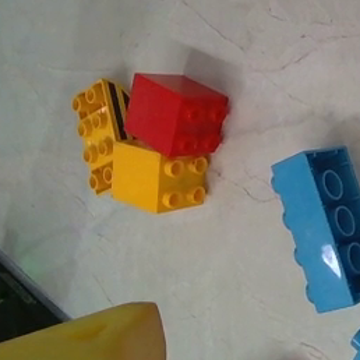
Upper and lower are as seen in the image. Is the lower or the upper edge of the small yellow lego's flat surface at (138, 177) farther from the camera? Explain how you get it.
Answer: Normal (right, down, forward): [-0.76, 0.12, -0.65]
Result: the lower edge
